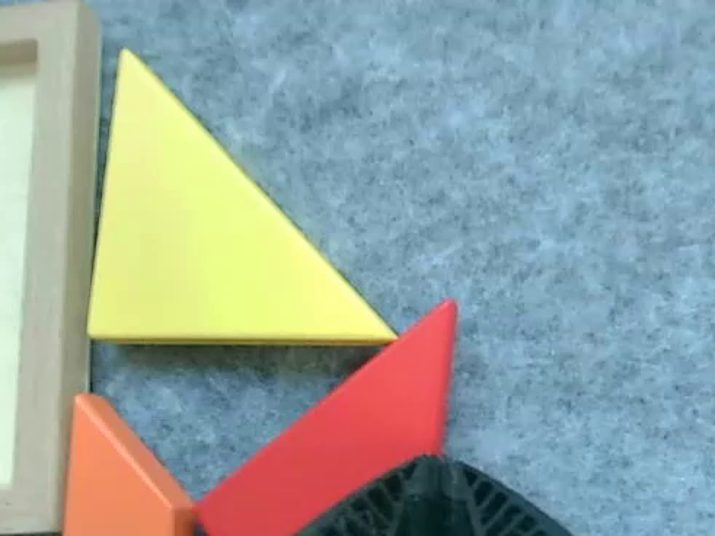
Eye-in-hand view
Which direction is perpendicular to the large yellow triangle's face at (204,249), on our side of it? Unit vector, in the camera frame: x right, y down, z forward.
[-0.31, -0.27, -0.91]
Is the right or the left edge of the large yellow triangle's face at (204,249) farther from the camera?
Left.
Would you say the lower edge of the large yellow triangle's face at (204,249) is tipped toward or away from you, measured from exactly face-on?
Toward.
